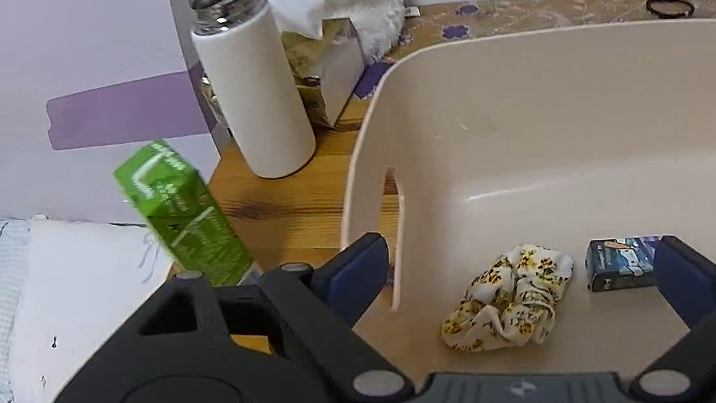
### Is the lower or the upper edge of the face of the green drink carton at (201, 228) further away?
Lower

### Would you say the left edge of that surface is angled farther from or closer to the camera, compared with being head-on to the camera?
Closer

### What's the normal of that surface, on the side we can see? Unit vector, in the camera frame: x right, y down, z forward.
[0.71, 0.34, -0.62]

